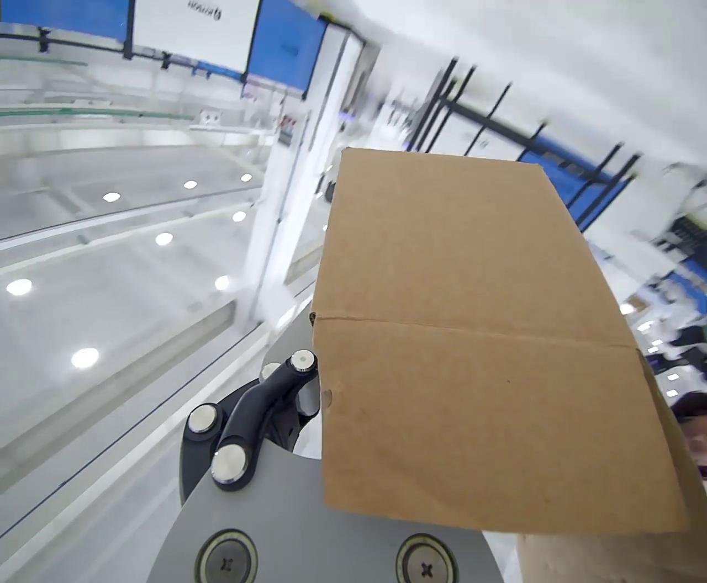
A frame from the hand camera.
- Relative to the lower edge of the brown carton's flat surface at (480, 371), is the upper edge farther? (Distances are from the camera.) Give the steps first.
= Normal (right, down, forward): (-0.02, -0.44, -0.90)
Result: yes
